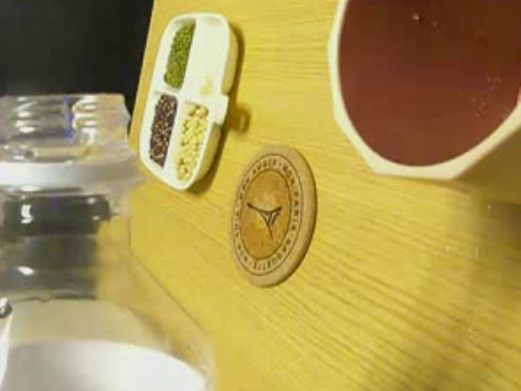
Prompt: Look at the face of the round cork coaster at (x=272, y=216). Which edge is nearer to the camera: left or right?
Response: the right edge

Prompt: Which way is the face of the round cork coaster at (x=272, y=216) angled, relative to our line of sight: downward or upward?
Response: upward

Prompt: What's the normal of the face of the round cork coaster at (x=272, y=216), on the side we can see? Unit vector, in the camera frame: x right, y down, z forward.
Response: x=-0.80, y=-0.19, z=-0.57

